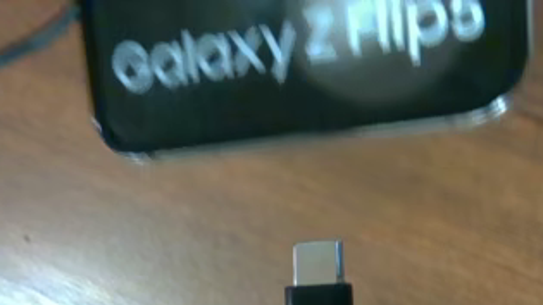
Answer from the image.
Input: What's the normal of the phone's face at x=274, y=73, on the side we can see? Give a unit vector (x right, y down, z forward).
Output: (-0.31, -0.06, -0.95)
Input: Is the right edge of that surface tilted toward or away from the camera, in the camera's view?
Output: Toward the camera.
